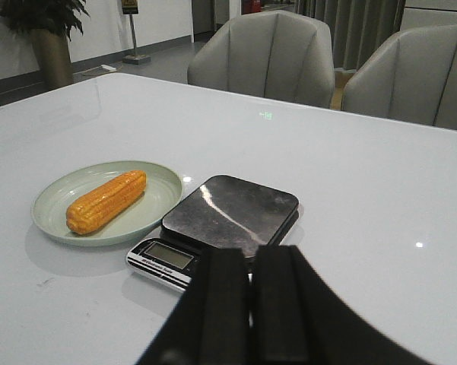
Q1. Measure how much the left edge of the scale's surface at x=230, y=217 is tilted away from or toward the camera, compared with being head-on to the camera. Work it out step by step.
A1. Normal (right, down, forward): [-0.02, -0.85, -0.52]
Result: 2° away

